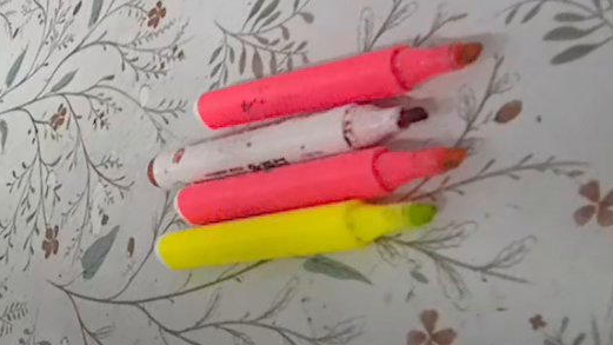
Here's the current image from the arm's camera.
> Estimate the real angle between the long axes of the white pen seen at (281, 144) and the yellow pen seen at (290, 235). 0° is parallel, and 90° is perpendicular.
3°
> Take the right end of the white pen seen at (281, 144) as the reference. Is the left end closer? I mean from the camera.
no
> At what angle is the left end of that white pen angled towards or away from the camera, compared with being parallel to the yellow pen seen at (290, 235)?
0°
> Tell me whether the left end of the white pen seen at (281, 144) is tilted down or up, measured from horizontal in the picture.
down
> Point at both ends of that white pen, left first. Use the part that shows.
(148, 172) and (427, 112)
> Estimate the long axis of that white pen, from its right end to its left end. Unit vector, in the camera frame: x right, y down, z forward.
x=-0.78, y=0.12, z=0.61
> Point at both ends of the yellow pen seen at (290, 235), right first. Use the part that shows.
(435, 212) and (157, 255)
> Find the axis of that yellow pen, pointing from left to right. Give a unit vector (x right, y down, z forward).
x=0.77, y=-0.17, z=-0.61
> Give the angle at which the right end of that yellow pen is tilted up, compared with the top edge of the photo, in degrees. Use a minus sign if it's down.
9
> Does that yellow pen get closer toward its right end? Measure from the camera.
yes
